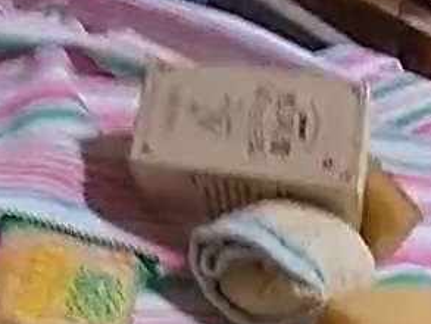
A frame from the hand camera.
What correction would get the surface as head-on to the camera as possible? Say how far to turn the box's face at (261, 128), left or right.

turn it right by 3°

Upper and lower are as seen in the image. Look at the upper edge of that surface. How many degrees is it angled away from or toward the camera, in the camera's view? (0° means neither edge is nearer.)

away from the camera by 28°

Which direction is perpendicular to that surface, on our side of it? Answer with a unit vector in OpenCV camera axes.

x=-0.10, y=-0.44, z=-0.89

